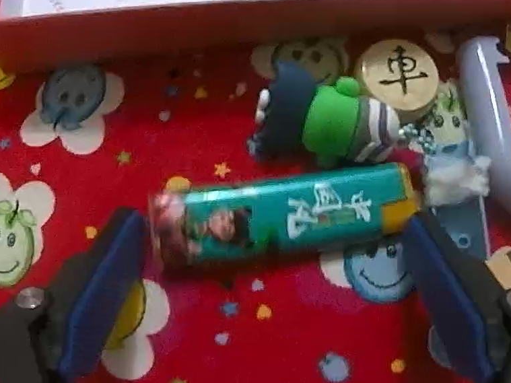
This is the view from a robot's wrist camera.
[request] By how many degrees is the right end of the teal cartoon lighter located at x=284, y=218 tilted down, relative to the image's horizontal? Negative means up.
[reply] -10
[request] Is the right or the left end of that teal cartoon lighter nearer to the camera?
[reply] left
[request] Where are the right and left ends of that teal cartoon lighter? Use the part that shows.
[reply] x=416, y=191 and x=152, y=236
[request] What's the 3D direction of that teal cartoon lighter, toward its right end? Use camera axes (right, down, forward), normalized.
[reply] [0.98, -0.15, 0.12]
